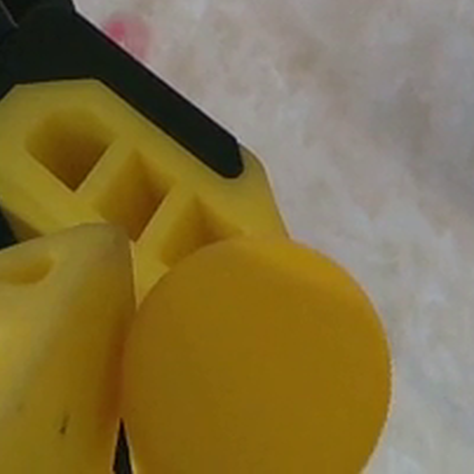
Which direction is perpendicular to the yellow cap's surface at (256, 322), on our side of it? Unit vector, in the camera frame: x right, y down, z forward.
(0.02, -0.20, -0.98)
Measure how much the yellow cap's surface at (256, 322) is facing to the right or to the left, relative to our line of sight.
to the right by 3 degrees
